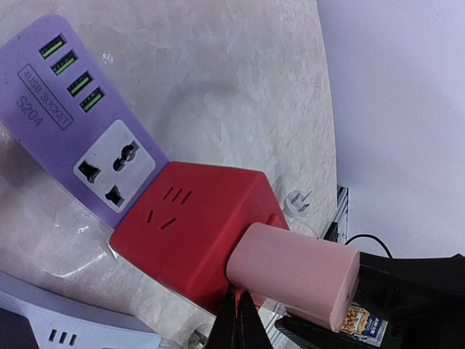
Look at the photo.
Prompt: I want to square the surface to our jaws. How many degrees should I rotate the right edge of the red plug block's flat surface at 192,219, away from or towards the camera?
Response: turn it 22 deg away from the camera

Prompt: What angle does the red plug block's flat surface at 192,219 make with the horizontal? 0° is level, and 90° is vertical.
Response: 90 deg

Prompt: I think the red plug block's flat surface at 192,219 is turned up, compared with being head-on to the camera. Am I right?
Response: yes

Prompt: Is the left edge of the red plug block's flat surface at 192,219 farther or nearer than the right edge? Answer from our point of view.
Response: farther

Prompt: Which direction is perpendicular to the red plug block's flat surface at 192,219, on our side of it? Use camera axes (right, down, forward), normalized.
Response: [-0.39, -0.67, -0.63]

